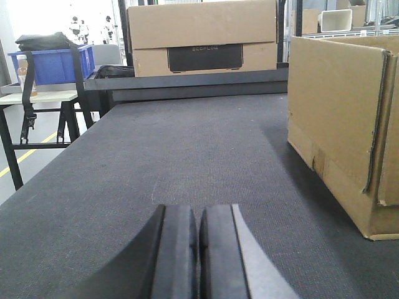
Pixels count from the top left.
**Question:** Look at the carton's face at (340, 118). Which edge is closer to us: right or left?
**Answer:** right

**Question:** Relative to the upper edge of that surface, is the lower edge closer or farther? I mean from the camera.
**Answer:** farther

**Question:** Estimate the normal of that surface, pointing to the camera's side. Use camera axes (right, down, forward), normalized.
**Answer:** (-1.00, 0.10, 0.02)

